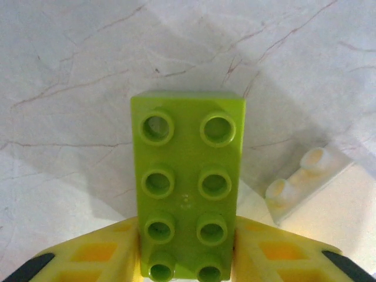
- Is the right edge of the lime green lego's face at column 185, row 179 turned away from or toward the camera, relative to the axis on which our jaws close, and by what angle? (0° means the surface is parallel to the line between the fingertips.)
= toward by 3 degrees
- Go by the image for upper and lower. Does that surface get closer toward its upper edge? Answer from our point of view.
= yes
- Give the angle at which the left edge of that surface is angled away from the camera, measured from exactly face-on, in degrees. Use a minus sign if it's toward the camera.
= 3
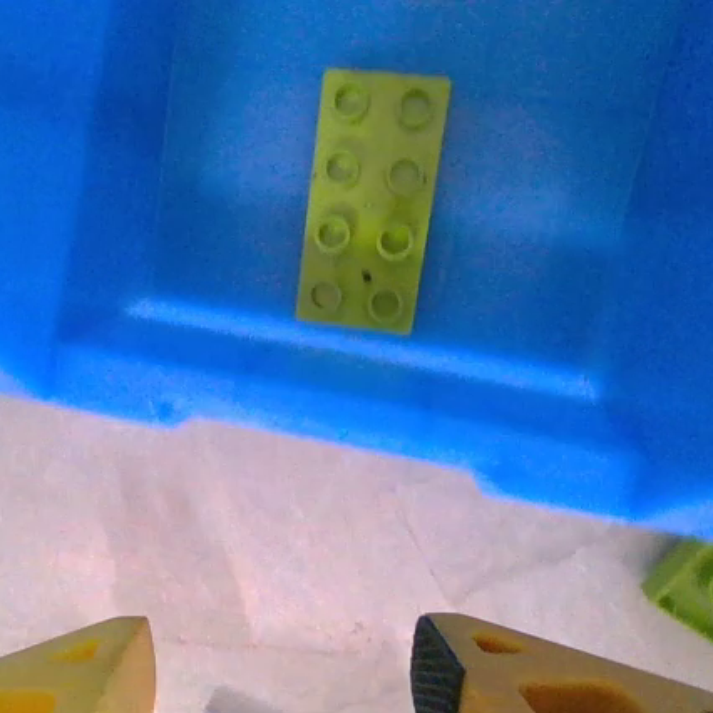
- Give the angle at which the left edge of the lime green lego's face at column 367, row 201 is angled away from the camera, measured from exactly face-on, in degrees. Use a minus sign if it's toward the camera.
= 2
